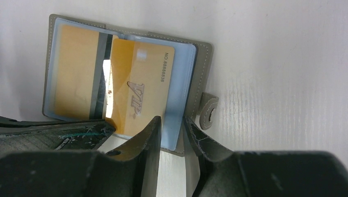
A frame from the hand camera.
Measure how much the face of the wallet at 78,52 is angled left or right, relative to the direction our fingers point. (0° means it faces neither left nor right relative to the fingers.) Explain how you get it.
Normal (right, down, forward): x=-0.15, y=0.15, z=-0.98
Fingers: x=0.00, y=-0.77, z=0.63
Result: 11° left
